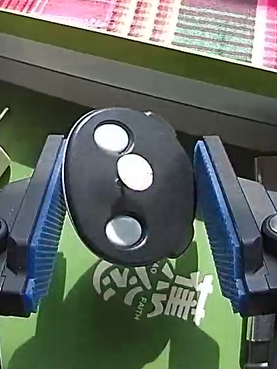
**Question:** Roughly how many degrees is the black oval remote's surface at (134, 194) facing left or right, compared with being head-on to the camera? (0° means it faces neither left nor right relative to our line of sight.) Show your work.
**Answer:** Normal (right, down, forward): x=0.22, y=-0.10, z=-0.97
Result: Right by 12 degrees

